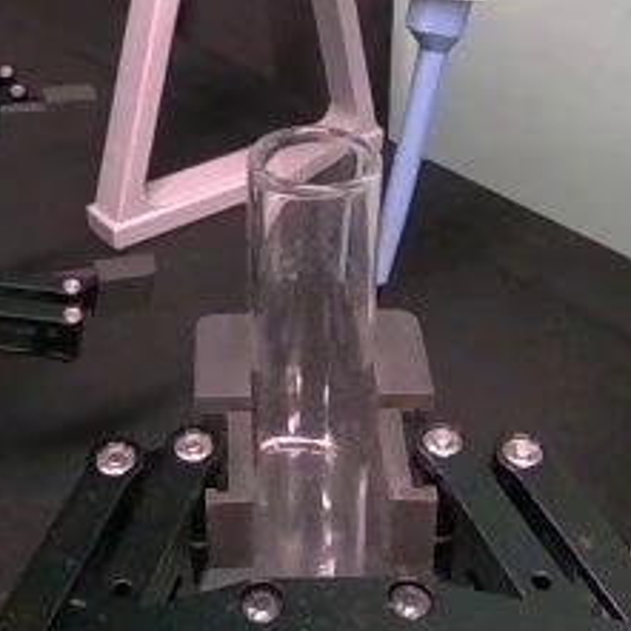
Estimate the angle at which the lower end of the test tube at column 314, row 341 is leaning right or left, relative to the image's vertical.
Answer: 2 degrees right
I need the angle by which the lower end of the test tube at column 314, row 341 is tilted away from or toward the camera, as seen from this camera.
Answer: 21 degrees away from the camera
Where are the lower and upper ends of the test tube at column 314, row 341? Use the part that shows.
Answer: column 322, row 575 and column 306, row 130
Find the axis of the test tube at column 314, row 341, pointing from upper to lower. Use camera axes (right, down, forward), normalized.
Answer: [0.03, 0.94, 0.33]
